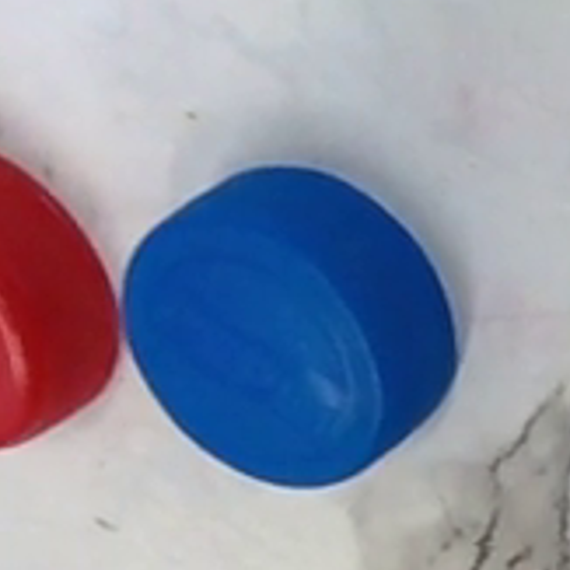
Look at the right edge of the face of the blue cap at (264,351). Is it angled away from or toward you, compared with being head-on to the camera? toward me
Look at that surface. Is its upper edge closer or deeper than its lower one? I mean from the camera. closer
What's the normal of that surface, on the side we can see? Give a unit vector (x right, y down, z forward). [-0.51, 0.37, -0.78]
